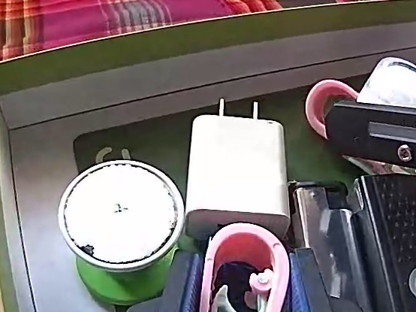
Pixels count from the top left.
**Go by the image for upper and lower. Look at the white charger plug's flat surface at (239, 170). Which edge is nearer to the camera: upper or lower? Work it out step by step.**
Normal (right, down, forward): (0.06, -0.63, -0.77)
Result: The lower edge

